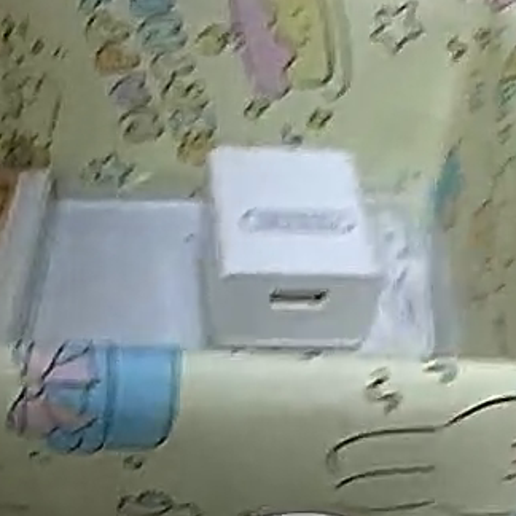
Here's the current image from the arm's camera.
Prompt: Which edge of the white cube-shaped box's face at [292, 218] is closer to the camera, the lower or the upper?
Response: Lower.

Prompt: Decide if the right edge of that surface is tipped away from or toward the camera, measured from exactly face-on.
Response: Away.

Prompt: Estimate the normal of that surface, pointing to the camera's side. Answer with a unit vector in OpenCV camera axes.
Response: x=0.11, y=-0.68, z=-0.72

